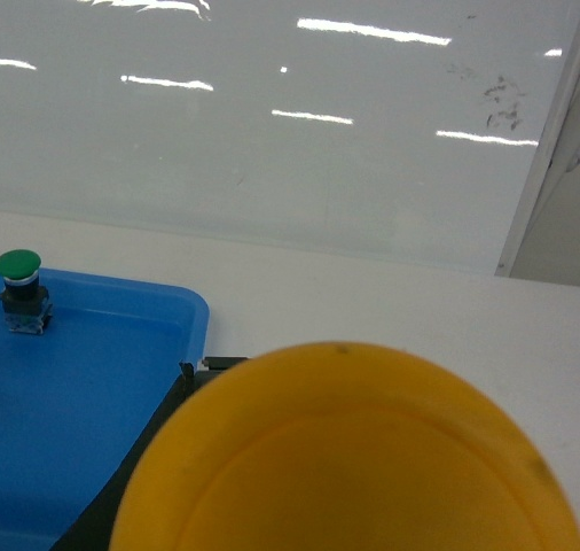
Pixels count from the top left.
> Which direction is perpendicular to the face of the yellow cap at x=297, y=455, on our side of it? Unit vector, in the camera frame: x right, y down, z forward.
x=0.00, y=-0.67, z=-0.74
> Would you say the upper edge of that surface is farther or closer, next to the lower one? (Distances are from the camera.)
Farther
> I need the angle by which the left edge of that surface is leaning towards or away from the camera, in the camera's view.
Towards by 1 degree
